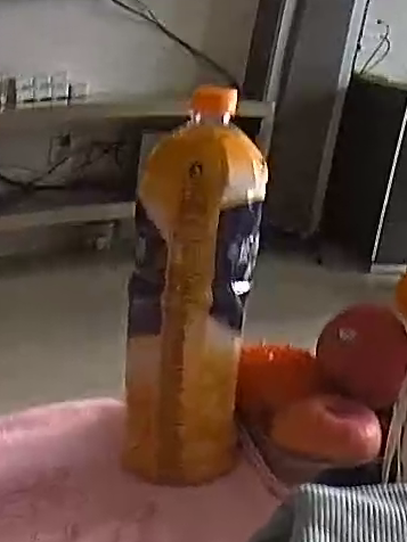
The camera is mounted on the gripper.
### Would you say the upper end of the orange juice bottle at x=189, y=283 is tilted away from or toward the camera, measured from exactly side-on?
Toward the camera.

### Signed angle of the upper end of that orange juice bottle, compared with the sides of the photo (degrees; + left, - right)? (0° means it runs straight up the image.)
-8

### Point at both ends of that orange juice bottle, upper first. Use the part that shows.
x=224, y=85 and x=167, y=485

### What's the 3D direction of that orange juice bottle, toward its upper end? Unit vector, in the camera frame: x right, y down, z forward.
(0.10, -0.96, -0.25)

